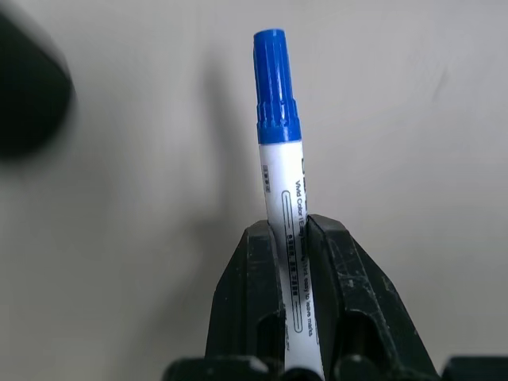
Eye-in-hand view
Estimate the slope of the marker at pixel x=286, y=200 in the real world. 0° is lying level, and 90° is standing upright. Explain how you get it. Ends: lower x=305, y=379; upper x=268, y=29
Axis, upper to lower (right, down, forward): (0.12, 0.99, 0.12)
Up: (0.03, -0.06, -1.00)
Result: 10°.
